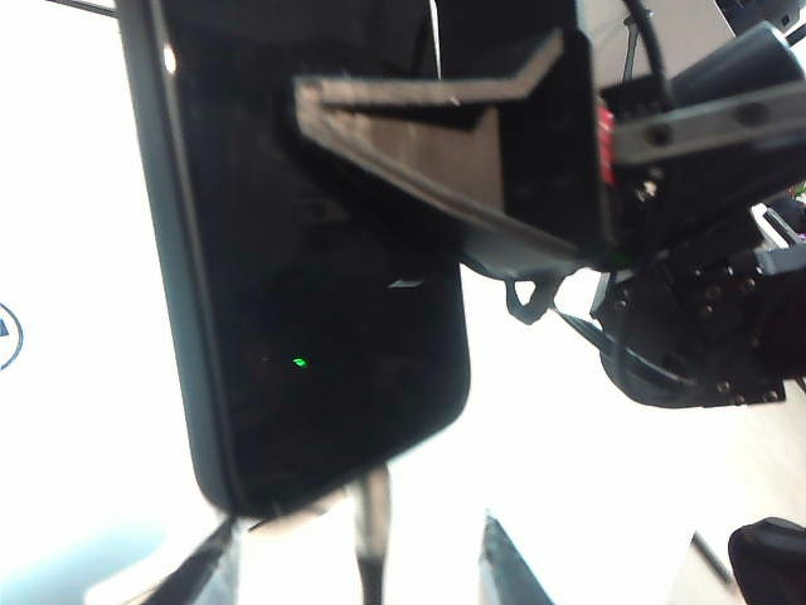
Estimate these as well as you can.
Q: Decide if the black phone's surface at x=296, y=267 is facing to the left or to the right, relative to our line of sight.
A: To the right
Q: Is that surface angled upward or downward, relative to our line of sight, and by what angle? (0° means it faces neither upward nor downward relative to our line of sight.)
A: Upward by 6°
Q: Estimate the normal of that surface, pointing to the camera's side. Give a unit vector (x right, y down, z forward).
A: [0.78, -0.03, -0.63]
